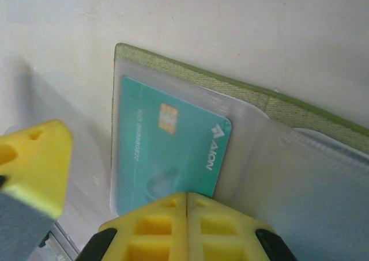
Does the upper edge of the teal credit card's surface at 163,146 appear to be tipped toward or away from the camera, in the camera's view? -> toward
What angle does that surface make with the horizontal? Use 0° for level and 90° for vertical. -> 3 degrees
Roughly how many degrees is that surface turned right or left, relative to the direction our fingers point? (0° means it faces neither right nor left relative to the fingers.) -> 38 degrees left
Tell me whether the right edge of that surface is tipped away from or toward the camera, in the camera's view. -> toward
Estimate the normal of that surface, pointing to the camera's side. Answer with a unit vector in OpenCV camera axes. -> (-0.62, 0.28, -0.73)
